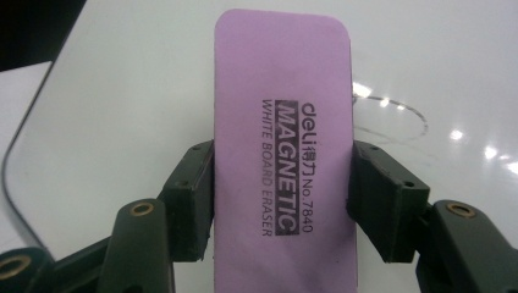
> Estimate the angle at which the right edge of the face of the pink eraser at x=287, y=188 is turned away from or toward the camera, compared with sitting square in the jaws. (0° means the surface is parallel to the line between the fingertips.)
Away from the camera by 6°
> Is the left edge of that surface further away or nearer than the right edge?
Nearer
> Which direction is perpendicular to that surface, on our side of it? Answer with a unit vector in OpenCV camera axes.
(0.12, -0.03, -0.99)
